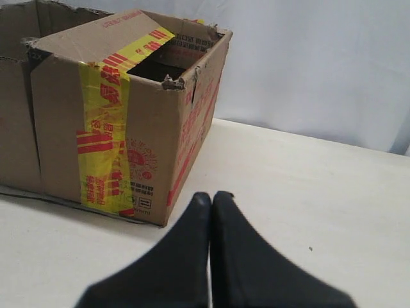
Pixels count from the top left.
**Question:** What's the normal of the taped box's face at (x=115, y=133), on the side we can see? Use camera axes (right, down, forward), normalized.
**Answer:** [-0.18, 0.54, -0.82]

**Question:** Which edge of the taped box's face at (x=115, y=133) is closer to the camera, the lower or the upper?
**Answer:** upper

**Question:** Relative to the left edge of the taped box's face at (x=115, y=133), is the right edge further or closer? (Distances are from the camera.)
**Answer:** closer

